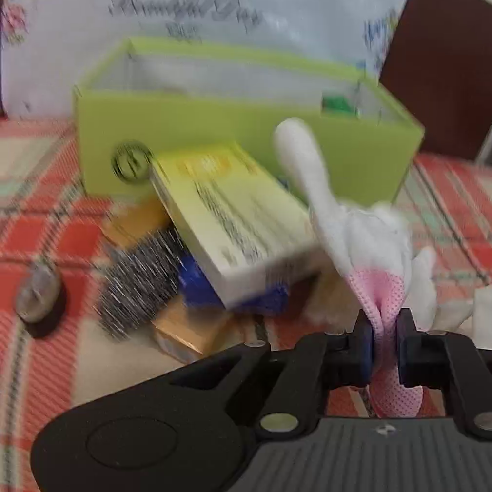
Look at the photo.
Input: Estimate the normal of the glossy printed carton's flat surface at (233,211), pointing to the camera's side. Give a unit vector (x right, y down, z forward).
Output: (0.07, -0.75, -0.65)
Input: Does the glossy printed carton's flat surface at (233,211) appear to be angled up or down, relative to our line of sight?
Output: Up.
